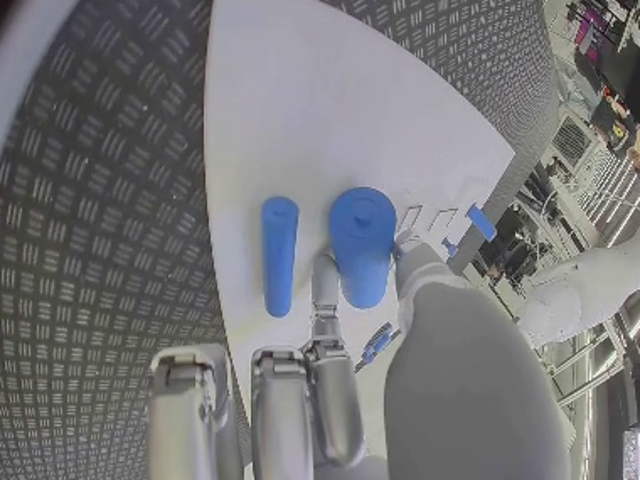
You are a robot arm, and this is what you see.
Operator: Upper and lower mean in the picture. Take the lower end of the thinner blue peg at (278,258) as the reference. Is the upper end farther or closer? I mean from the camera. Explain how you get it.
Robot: Ends: upper (280,198); lower (278,317)
Axis, lower to upper (right, down, forward): [0.15, -0.79, -0.60]
Result: closer
